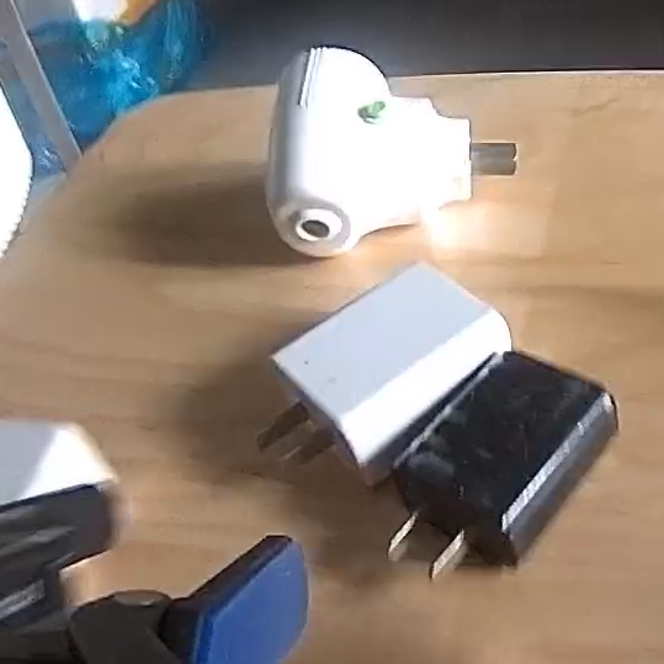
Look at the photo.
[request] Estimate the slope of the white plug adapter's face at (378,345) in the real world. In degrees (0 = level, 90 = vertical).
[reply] 2 degrees.
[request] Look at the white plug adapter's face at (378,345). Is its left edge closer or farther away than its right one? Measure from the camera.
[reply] Farther away.
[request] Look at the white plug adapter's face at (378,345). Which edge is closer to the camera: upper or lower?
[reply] The lower edge.
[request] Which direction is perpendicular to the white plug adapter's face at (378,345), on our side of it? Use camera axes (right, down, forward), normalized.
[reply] [-0.27, -0.71, -0.65]
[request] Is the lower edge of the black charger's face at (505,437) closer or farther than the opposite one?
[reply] Closer.
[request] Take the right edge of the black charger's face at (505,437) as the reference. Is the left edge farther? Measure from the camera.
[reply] Yes.
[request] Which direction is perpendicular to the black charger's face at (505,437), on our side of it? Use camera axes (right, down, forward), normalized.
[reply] [-0.26, -0.71, -0.66]
